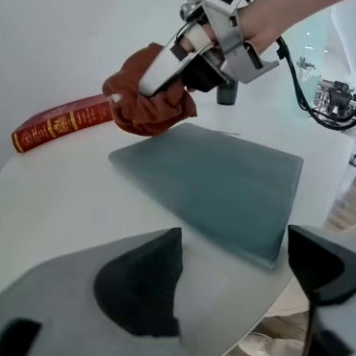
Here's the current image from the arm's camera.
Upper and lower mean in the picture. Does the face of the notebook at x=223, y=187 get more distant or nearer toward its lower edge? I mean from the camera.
nearer
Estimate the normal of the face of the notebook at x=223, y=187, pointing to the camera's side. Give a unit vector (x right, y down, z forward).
x=-0.13, y=-0.73, z=-0.67
